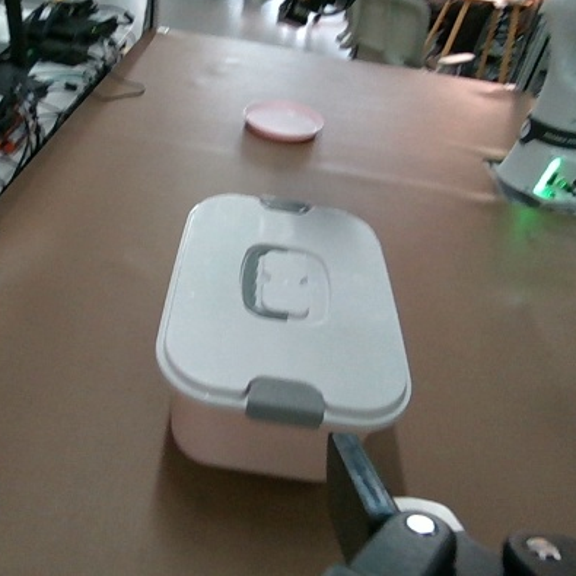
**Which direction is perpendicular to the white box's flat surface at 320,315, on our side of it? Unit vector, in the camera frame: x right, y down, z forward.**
x=0.19, y=-0.75, z=-0.63

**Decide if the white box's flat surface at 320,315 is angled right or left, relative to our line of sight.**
right

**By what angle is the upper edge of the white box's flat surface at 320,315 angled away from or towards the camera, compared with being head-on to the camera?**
away by 48°

